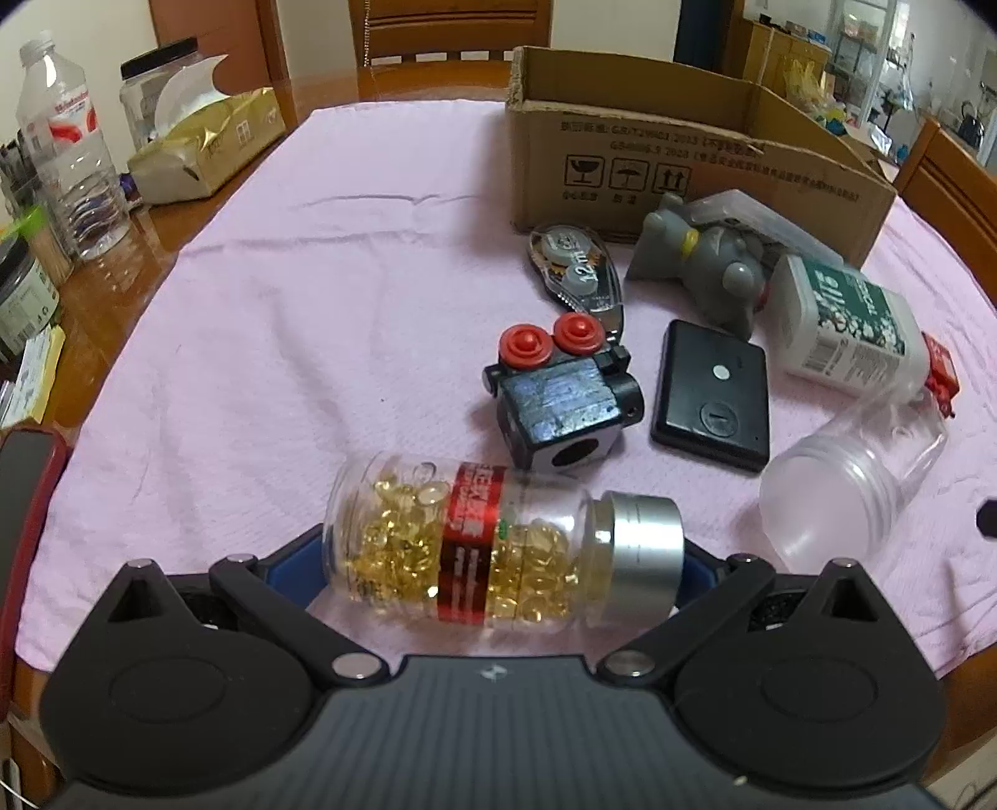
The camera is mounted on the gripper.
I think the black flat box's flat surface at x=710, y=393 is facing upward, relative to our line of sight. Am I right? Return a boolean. true
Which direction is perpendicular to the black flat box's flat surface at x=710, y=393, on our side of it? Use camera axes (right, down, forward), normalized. [0.01, -0.59, -0.81]
